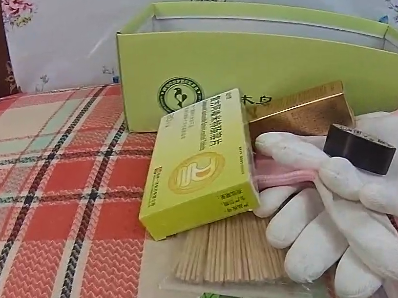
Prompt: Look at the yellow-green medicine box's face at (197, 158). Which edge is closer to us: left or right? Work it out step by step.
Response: Normal (right, down, forward): x=-0.42, y=-0.76, z=-0.49
Result: Right.

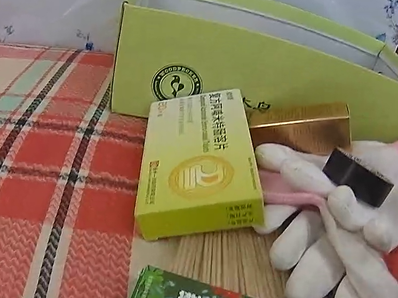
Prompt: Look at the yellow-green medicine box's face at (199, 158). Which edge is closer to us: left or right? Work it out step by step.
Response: Normal (right, down, forward): x=-0.17, y=-0.80, z=-0.58
Result: Right.

